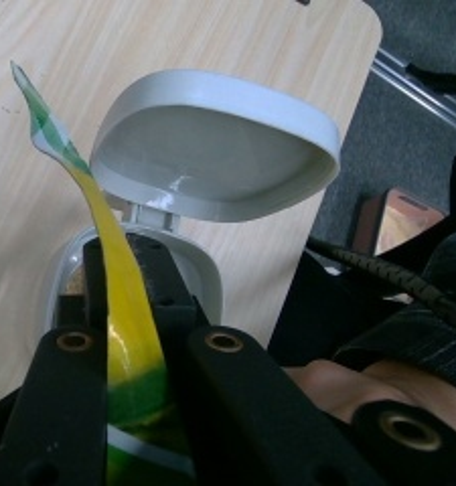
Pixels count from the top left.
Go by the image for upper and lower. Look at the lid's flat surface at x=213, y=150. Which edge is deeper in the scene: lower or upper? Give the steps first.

Normal (right, down, forward): (-0.11, 0.95, -0.29)
Result: lower

